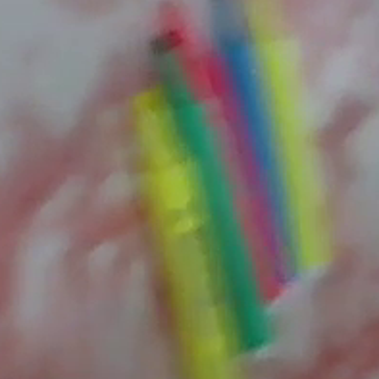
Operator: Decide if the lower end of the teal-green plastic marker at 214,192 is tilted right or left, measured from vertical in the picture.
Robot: Right
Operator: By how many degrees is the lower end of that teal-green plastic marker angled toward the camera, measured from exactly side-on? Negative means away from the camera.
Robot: -7
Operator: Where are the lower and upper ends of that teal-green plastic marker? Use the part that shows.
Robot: 259,350 and 163,35
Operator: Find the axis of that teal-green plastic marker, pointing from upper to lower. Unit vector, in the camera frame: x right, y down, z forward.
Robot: [0.31, 0.94, 0.11]
